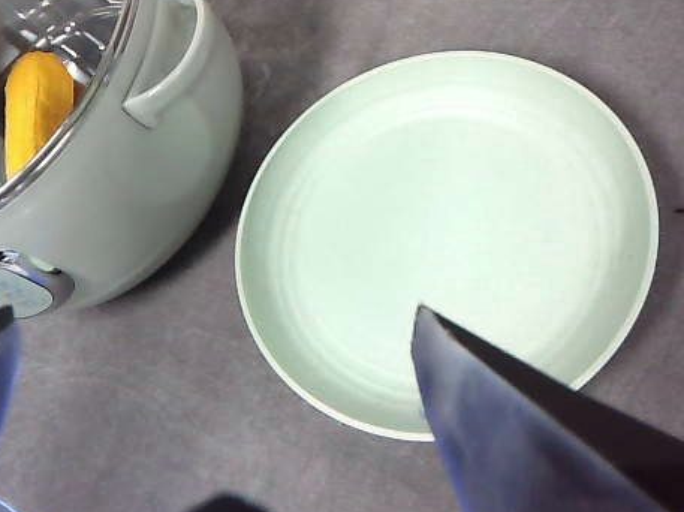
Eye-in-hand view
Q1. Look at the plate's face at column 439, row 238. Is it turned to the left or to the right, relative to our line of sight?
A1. Left

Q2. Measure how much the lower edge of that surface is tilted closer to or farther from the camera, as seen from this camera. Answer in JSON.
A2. {"direction": "closer", "degrees": 19}

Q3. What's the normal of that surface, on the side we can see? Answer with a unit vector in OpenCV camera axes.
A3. (-0.35, -0.30, -0.89)

